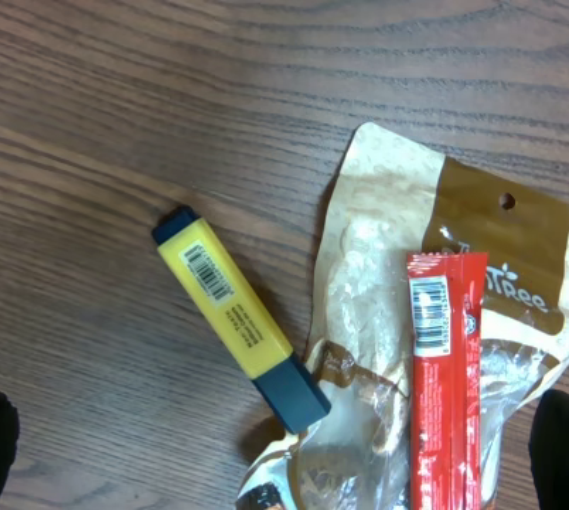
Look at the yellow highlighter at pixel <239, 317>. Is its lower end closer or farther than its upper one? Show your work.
Ends: lower <311, 425>; upper <170, 214>
Axis, upper to lower (right, down, forward): x=0.54, y=0.83, z=0.13
Result: Farther.

